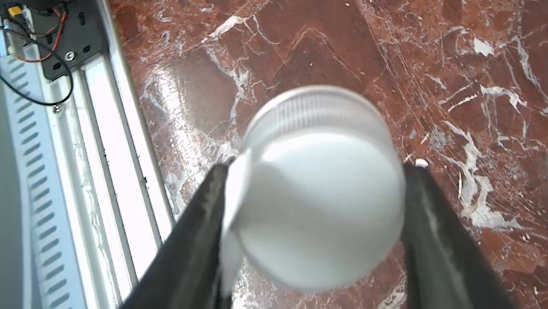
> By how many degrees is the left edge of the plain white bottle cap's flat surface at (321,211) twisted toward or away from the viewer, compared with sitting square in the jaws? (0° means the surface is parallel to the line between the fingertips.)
Toward by 3°.
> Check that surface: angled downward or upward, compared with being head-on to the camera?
Down.
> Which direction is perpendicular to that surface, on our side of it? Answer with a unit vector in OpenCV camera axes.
x=-0.03, y=0.53, z=-0.85
